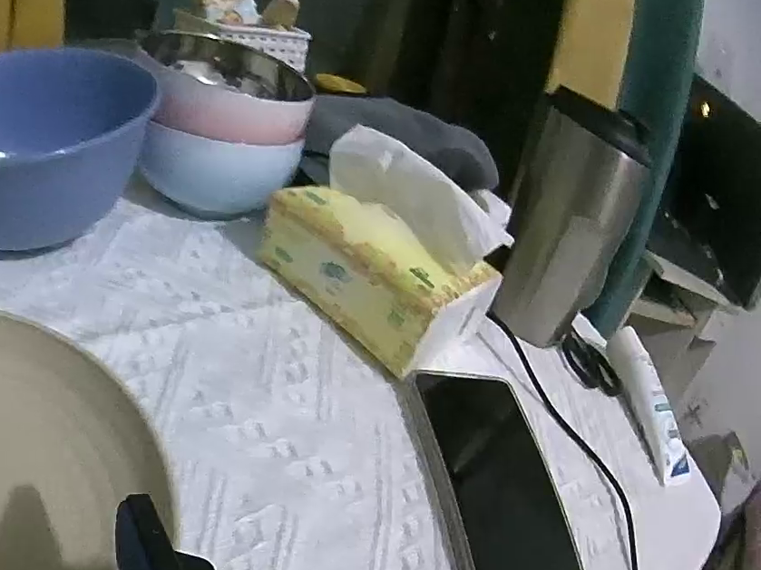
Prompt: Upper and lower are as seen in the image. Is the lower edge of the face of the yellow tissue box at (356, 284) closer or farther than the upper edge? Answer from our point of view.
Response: farther

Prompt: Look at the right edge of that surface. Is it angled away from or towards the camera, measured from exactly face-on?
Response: towards

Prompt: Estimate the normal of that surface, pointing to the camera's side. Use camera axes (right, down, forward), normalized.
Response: (-0.56, 0.19, -0.81)

